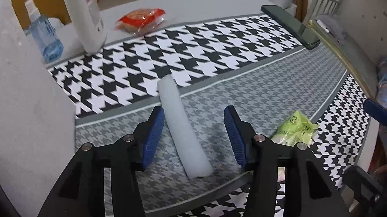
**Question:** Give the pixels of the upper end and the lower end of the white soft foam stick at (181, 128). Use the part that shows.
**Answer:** (162, 76) and (201, 177)

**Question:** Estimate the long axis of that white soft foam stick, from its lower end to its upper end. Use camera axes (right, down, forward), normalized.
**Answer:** x=-0.37, y=-0.84, z=0.40

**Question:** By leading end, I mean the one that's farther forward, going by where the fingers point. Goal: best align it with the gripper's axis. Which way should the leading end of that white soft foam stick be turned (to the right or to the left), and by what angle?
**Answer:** Turn it 25° right

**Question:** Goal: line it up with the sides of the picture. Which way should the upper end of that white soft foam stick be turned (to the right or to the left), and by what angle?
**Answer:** Turn it 21° right

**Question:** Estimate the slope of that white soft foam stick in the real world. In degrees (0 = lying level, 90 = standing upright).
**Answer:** 1°

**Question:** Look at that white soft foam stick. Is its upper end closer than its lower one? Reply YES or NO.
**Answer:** NO

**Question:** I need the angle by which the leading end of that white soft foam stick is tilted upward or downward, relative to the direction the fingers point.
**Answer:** 34° up

